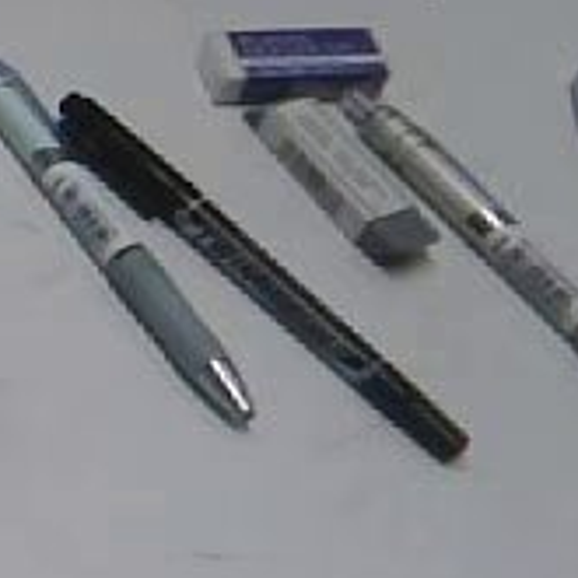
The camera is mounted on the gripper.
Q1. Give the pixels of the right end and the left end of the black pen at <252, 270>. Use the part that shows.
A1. <459, 450> and <61, 103>

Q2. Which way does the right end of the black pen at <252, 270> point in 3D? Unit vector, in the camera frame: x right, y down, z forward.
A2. x=0.70, y=0.67, z=-0.23

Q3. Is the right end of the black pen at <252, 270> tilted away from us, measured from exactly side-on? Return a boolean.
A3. False

